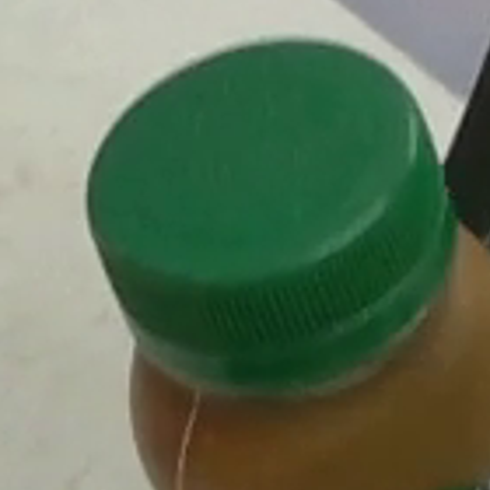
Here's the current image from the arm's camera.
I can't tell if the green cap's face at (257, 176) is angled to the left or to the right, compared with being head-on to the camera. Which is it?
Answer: Left
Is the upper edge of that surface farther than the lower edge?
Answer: Yes
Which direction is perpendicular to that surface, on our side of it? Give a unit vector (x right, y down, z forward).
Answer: [-0.17, -0.62, -0.77]
